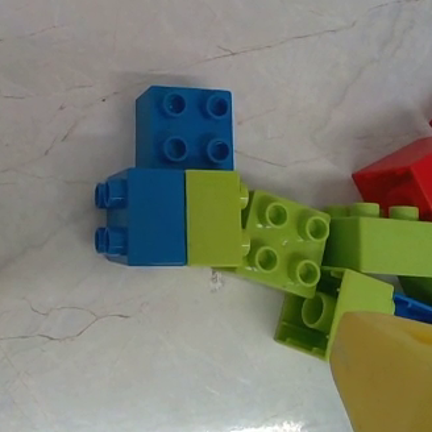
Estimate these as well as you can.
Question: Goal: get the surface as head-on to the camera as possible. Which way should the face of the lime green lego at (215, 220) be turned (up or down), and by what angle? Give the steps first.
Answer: Normal (right, down, forward): x=0.42, y=-0.05, z=-0.91
Result: Turn it 3° down.

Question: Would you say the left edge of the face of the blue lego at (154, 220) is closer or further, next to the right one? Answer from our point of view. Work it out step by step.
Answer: Normal (right, down, forward): x=0.41, y=-0.03, z=-0.91
Result: Closer.

